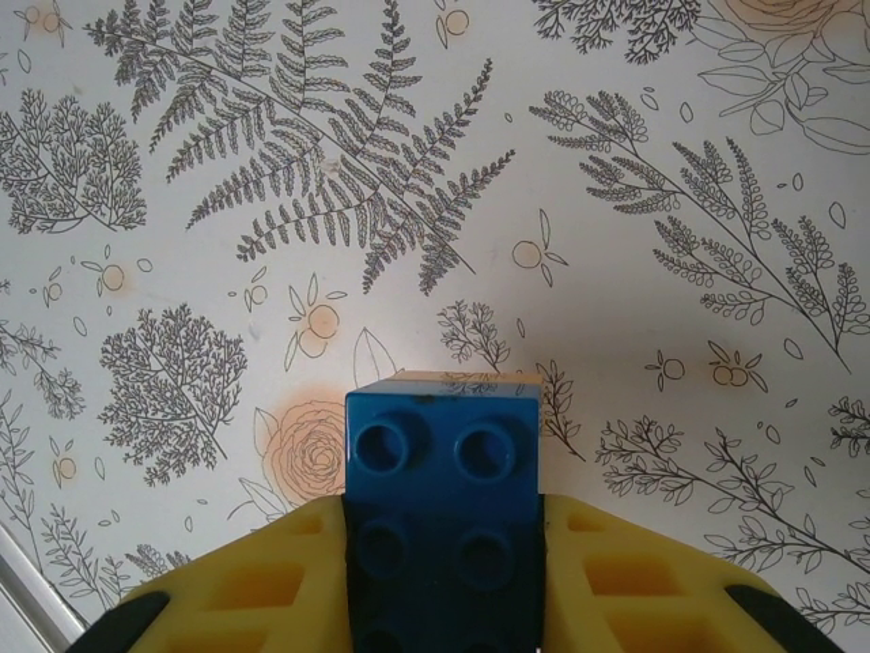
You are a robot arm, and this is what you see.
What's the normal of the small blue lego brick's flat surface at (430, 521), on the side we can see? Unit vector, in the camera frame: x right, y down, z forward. (-0.11, -0.05, -0.99)
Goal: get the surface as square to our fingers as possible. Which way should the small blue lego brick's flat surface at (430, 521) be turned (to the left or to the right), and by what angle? Turn it to the right by 7 degrees
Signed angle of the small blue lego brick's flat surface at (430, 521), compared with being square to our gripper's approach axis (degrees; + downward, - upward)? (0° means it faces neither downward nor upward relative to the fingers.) -28
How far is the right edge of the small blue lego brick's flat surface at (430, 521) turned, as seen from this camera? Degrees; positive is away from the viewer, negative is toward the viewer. -7
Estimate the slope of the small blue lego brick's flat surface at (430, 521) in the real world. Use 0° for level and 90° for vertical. 8 degrees
